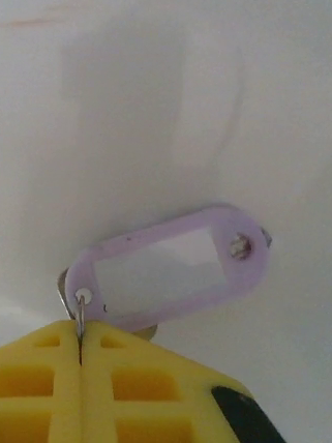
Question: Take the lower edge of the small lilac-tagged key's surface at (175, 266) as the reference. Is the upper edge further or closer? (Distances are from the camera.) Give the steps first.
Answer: Normal (right, down, forward): (0.11, 0.29, -0.95)
Result: Closer.

